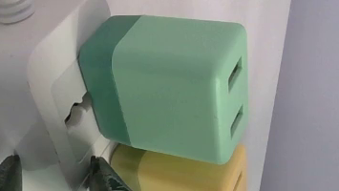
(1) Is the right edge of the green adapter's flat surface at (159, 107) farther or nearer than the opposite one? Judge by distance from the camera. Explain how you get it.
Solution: Normal (right, down, forward): (-0.34, 0.58, -0.74)
Result: nearer
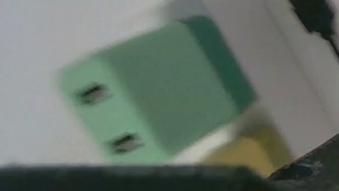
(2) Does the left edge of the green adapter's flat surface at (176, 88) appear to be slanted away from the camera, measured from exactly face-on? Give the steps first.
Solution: Normal (right, down, forward): (0.55, -0.29, -0.78)
Result: no
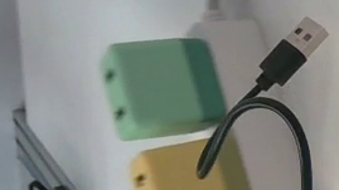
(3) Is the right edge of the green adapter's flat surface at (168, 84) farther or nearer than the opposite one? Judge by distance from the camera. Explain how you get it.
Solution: Normal (right, down, forward): (0.31, -0.35, -0.88)
Result: farther
